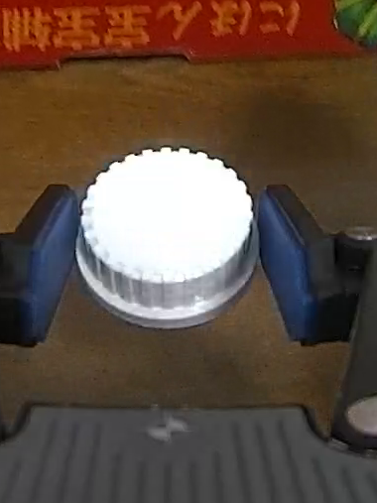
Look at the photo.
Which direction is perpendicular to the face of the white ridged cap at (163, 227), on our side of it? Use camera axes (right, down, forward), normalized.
(-0.02, -0.59, -0.81)
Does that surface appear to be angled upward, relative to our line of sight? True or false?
True.
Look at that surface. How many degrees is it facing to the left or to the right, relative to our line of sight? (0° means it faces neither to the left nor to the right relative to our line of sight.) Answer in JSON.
{"direction": "left", "degrees": 3}
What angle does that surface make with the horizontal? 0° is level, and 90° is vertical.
7°.
